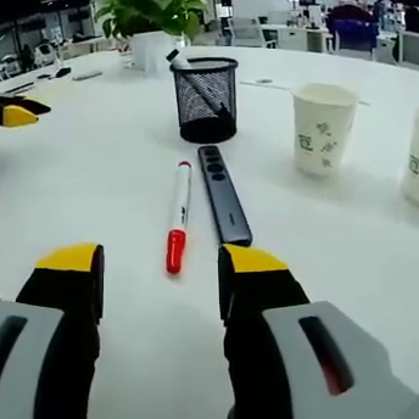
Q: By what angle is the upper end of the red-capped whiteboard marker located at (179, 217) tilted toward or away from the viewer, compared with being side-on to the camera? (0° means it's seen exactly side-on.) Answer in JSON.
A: {"direction": "away", "degrees": 48}
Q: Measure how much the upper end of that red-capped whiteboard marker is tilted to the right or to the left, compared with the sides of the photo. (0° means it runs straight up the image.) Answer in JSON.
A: {"direction": "right", "degrees": 7}
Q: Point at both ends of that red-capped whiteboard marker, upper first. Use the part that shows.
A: (185, 161) and (172, 273)
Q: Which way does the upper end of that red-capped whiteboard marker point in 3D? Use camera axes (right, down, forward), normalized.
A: x=-0.02, y=-0.68, z=0.73
